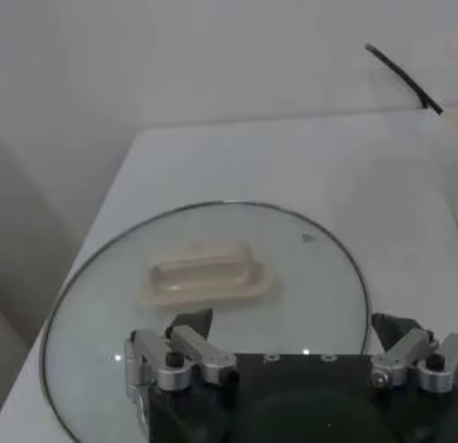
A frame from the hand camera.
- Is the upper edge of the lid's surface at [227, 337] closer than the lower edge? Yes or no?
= No.
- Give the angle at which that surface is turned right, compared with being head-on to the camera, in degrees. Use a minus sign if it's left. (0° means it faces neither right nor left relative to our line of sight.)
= -11
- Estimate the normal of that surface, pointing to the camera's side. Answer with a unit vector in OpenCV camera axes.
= x=-0.15, y=-0.74, z=-0.66
